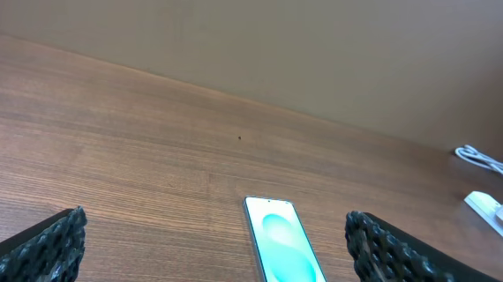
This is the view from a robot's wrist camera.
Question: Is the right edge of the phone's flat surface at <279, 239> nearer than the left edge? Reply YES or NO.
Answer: NO

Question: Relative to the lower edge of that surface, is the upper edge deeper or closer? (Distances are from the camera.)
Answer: deeper

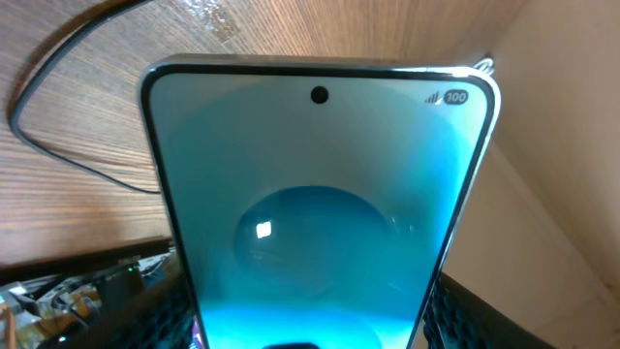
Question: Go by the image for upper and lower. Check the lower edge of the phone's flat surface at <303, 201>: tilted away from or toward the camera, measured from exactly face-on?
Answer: away from the camera

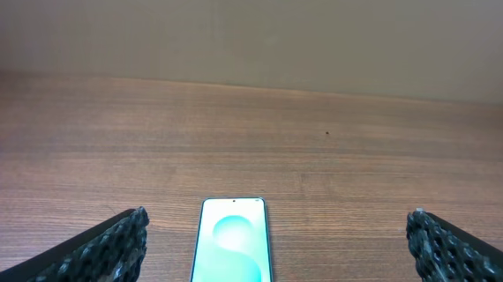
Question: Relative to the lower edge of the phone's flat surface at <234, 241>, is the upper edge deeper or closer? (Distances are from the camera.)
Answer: deeper

